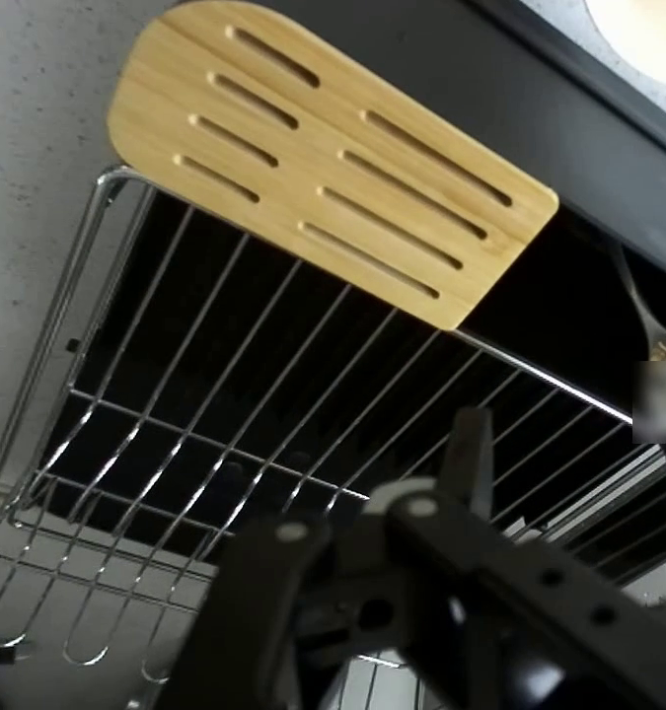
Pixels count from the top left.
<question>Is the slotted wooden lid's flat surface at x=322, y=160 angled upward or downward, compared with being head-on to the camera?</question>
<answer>down</answer>
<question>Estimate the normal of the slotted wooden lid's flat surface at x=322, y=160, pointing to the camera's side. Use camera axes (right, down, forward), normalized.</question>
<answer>[-0.19, 0.67, -0.72]</answer>
